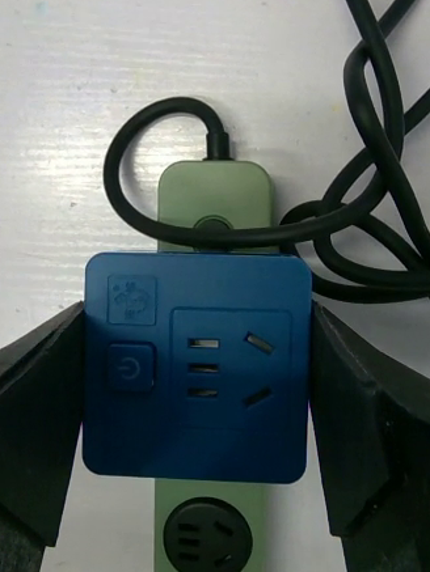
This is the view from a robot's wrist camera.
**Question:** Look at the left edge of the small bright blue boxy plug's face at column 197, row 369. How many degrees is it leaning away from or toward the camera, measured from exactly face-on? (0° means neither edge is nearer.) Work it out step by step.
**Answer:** Normal (right, down, forward): x=-0.05, y=0.06, z=-1.00
Result: Away from the camera by 5 degrees

